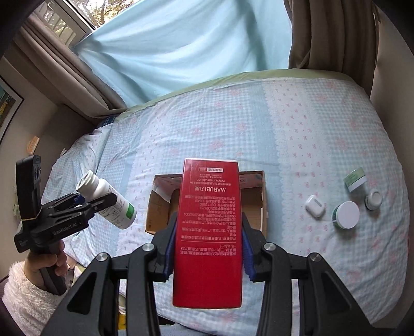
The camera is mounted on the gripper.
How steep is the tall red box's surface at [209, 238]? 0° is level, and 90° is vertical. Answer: 26°
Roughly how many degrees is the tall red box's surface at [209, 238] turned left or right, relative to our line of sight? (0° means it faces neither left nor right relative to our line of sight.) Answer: right by 4°
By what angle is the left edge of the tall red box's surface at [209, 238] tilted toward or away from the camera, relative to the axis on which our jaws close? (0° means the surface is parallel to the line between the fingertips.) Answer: toward by 3°
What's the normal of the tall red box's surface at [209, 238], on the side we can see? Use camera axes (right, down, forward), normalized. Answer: [0.06, -0.49, -0.87]
